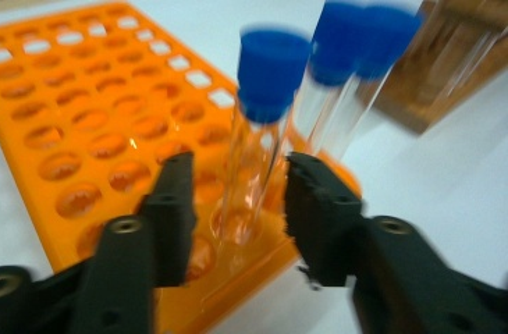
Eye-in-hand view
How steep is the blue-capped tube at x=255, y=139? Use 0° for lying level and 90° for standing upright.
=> 89°
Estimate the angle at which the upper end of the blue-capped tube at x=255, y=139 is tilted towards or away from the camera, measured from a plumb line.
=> 1° towards
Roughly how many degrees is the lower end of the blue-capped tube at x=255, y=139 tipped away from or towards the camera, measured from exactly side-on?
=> 51° away
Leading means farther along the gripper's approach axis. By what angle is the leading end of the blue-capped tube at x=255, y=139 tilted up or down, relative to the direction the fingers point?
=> 57° down
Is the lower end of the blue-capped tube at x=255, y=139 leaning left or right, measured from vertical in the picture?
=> left
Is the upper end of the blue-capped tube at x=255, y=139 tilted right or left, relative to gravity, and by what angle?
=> 1° right
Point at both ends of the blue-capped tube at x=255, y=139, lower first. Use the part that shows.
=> x=232, y=242 and x=281, y=28
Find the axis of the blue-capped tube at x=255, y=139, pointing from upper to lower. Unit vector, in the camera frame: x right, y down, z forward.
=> (-0.16, 0.64, 0.75)
